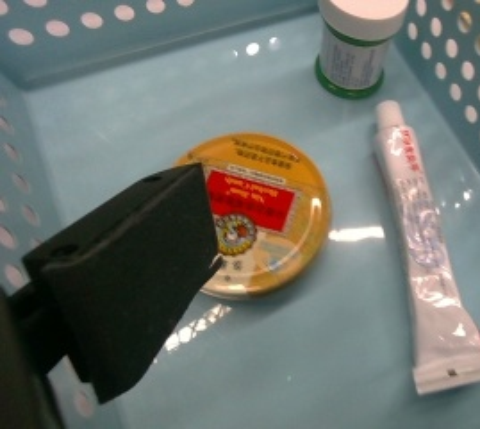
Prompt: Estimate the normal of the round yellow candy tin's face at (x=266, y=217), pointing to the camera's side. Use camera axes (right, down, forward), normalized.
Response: x=-0.16, y=-0.34, z=-0.93

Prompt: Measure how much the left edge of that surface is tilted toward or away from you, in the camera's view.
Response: away by 6°

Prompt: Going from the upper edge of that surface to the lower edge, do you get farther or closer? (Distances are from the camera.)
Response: closer

